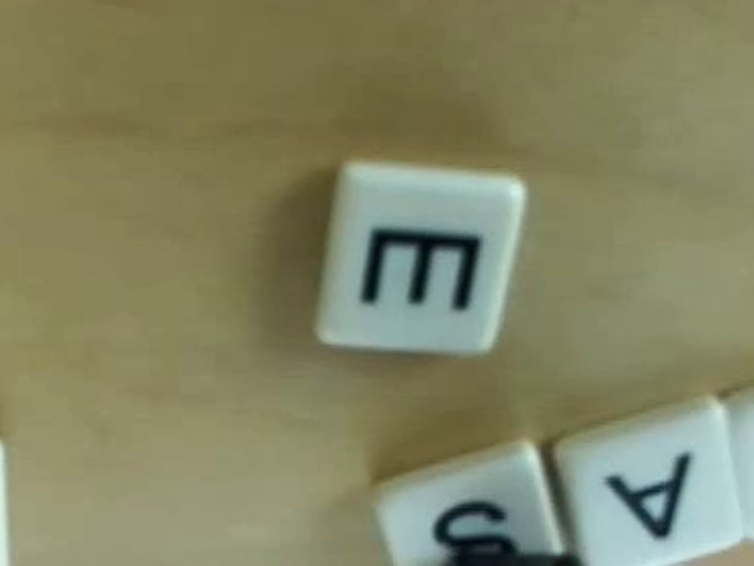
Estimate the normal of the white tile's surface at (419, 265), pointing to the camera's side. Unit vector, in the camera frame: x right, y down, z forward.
x=0.15, y=0.42, z=-0.90

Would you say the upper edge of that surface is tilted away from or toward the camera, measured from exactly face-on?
toward

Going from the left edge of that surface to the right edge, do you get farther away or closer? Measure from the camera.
farther away

